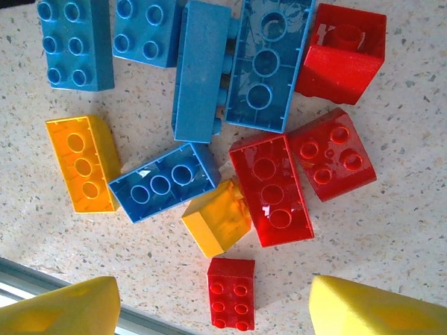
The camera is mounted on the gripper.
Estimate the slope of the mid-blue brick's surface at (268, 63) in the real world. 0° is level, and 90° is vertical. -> 1°.
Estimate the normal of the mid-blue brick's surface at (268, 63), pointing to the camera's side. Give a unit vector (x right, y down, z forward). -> [-0.19, 0.33, -0.93]
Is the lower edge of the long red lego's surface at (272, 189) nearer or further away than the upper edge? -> Further away.
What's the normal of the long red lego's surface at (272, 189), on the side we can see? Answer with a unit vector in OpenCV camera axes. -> [-0.14, 0.29, -0.95]
